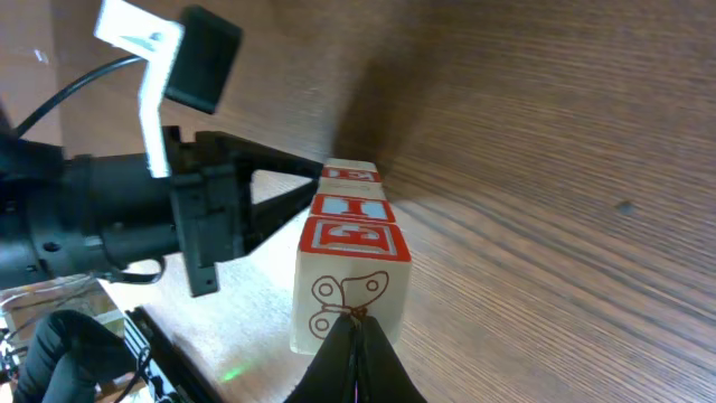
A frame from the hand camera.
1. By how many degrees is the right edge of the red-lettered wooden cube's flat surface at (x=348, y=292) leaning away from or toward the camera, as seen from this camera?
Away by 5 degrees.
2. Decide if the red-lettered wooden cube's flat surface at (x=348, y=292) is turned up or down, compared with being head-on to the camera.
Down.
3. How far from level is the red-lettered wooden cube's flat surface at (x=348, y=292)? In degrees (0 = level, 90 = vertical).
45 degrees.
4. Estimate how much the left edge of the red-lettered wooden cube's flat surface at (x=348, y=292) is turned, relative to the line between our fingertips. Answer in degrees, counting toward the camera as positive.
6
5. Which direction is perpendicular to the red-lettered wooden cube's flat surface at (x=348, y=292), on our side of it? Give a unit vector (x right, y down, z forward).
(0.10, 0.18, -0.98)
